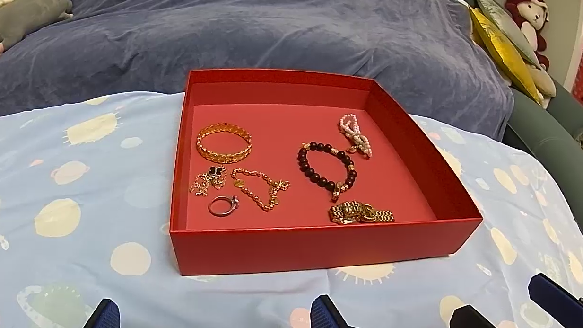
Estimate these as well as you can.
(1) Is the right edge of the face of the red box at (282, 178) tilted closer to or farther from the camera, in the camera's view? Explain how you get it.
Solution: Normal (right, down, forward): [0.16, -0.76, -0.63]
Result: Farther from the camera
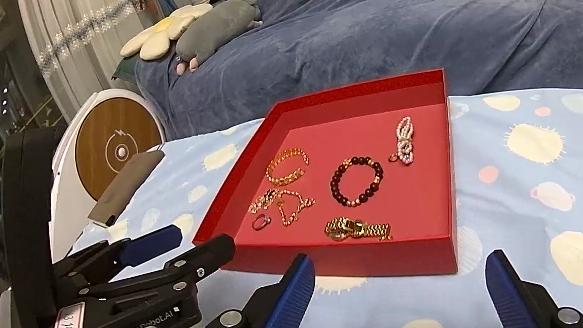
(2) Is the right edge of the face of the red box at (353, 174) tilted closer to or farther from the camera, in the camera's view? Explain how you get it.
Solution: Normal (right, down, forward): [-0.45, -0.72, -0.53]
Result: Closer to the camera
